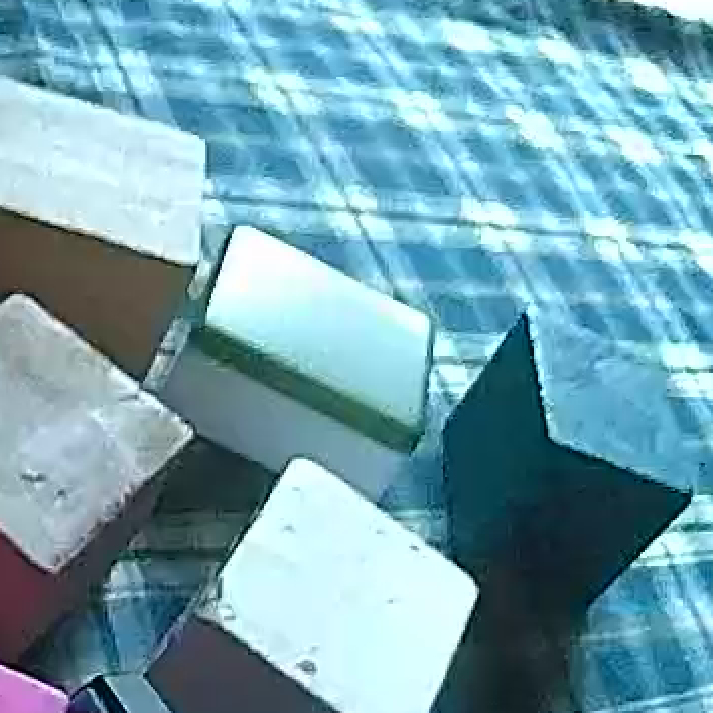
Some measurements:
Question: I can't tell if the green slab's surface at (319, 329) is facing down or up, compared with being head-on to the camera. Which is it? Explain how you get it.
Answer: Normal (right, down, forward): [0.44, -0.63, -0.64]
Result: Up.

